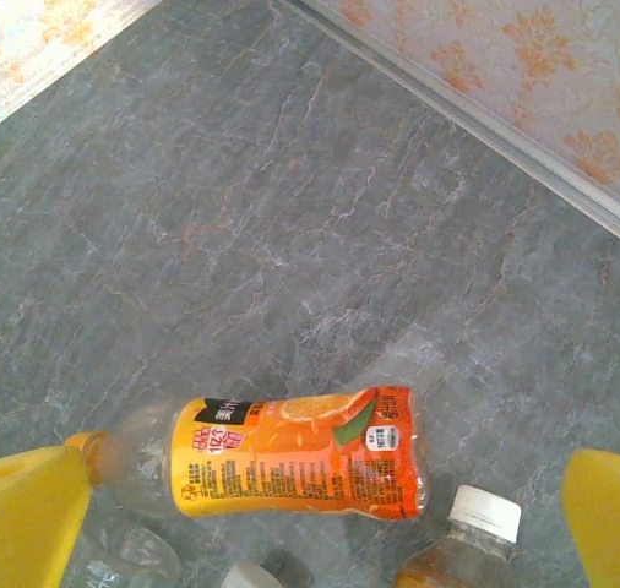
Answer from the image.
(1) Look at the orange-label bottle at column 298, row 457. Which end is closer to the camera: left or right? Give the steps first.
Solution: Ends: right column 424, row 453; left column 170, row 461
Axis, left to right (right, down, forward): x=0.96, y=-0.11, z=-0.26
Result: The right end
